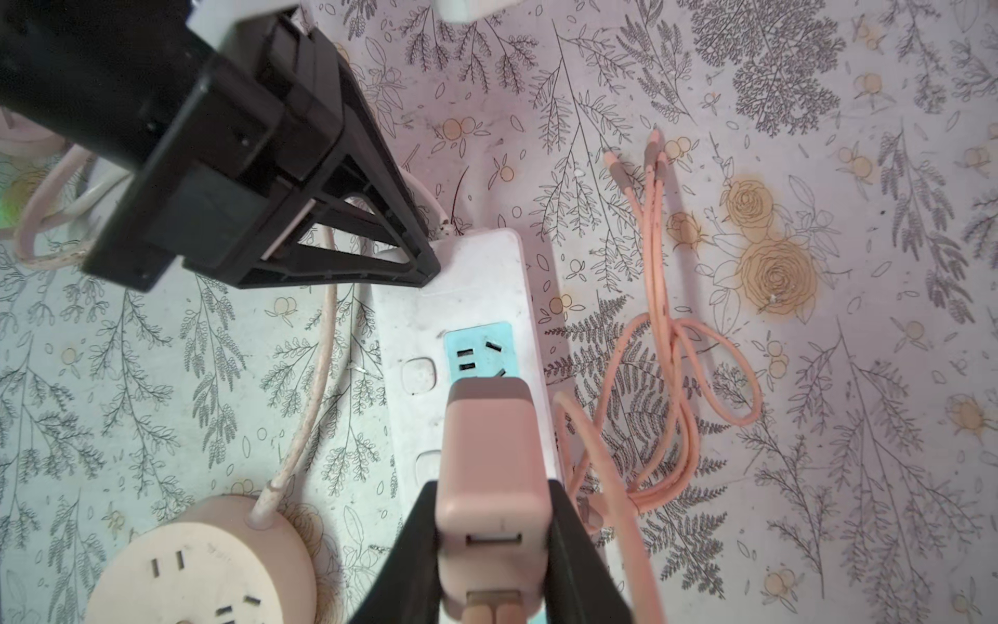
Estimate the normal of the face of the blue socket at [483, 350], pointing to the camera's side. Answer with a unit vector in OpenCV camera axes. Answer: x=-0.03, y=-0.04, z=-1.00
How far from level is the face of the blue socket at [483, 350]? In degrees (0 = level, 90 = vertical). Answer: 1°
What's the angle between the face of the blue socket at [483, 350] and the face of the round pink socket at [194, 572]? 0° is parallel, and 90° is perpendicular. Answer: 1°
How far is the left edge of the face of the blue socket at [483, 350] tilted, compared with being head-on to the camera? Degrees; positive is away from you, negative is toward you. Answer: 4
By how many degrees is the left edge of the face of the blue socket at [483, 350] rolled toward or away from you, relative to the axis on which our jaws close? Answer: 3° away
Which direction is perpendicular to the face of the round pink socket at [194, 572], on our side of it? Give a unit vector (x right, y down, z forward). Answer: x=-0.02, y=-0.06, z=-1.00
